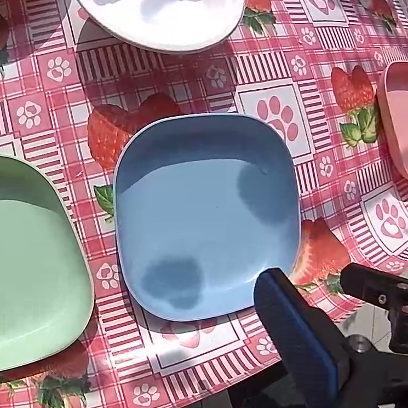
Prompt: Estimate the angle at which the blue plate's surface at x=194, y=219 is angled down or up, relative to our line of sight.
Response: 3 degrees down.

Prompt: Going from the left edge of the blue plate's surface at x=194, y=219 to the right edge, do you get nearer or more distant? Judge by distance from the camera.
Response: More distant.

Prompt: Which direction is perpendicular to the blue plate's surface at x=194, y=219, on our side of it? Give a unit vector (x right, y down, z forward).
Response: (0.38, 0.00, -0.93)

